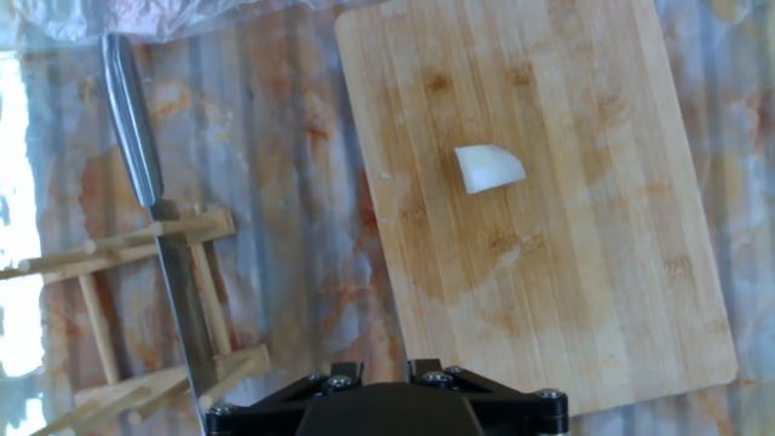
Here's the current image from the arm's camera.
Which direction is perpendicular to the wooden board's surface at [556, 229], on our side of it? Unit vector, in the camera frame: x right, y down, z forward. [-0.06, -0.01, -1.00]
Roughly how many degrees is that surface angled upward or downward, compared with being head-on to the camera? 0°
